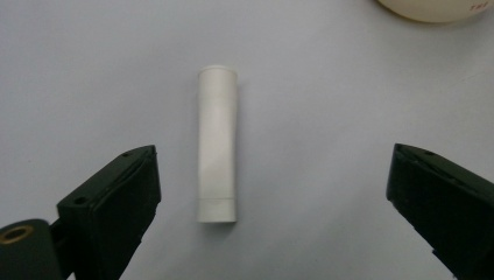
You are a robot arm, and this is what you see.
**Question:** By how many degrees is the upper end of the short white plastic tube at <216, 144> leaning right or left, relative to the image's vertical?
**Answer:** right by 1°

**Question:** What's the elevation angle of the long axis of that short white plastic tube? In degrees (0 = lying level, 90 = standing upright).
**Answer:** 2°

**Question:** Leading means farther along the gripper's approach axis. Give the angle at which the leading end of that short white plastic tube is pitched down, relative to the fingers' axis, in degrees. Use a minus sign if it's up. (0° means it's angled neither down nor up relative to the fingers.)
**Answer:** -55

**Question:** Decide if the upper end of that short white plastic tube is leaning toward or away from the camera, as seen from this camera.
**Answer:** away from the camera

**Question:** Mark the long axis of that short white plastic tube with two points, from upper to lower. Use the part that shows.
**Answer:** <218, 66> and <215, 222>

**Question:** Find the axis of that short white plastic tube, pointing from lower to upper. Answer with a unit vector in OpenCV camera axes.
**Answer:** [-0.02, -0.96, 0.28]

